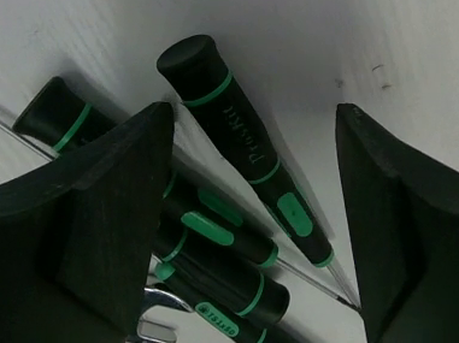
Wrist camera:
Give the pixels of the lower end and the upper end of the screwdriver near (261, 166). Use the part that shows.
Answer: (355, 302) and (175, 43)
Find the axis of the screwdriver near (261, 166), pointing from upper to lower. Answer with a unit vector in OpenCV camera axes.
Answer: x=0.49, y=0.64, z=0.58
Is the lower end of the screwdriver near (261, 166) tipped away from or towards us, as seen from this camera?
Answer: Away from us
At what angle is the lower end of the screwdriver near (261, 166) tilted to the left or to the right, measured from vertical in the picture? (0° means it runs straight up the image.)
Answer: To the right by 35°
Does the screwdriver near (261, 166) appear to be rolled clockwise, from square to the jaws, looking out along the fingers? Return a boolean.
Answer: False
